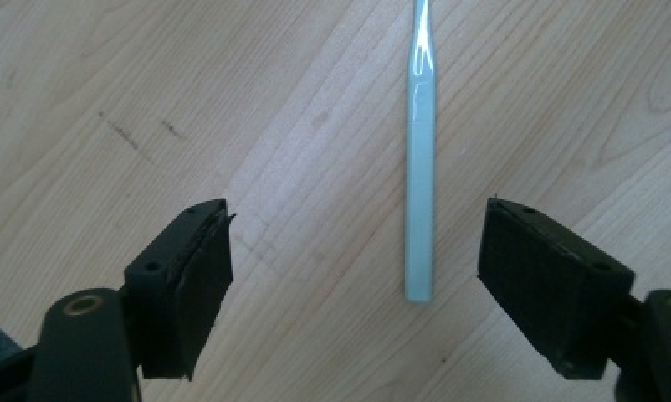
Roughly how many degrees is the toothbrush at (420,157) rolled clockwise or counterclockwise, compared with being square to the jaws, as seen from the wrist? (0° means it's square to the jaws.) 0 degrees
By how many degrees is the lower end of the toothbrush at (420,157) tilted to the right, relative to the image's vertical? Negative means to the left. -1
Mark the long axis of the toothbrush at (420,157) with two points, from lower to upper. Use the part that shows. (418,301) and (422,0)
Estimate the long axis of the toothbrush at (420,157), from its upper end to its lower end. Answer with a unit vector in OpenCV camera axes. (0.00, 1.00, 0.07)
